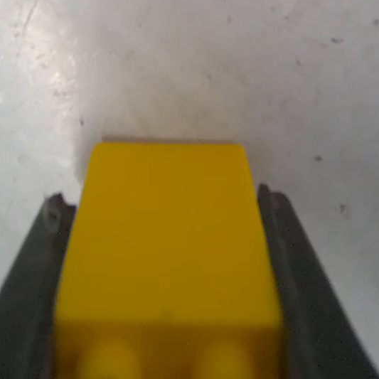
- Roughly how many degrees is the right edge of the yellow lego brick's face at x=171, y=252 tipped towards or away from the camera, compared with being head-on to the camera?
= 3 degrees away from the camera
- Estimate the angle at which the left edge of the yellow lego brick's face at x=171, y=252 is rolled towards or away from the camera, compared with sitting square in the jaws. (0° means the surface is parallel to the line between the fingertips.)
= 1 degree towards the camera
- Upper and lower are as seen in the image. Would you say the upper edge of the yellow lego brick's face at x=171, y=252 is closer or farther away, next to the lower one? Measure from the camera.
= farther away
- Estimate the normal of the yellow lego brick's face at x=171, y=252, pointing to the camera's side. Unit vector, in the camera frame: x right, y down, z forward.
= x=0.05, y=-0.76, z=-0.64
